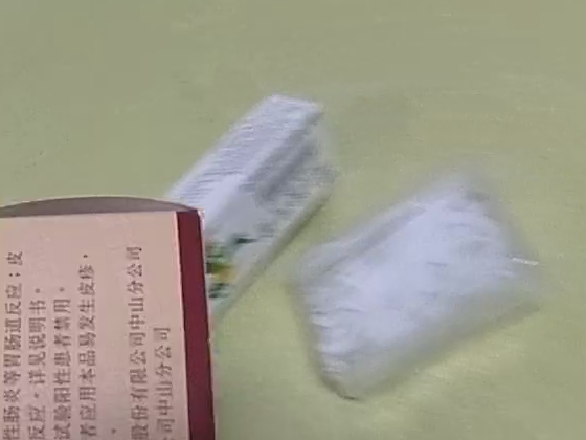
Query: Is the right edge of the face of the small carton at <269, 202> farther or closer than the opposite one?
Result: farther
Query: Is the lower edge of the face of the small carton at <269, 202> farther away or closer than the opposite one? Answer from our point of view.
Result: farther away
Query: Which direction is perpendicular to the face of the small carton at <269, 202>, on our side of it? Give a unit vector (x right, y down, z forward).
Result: x=0.74, y=0.19, z=-0.64
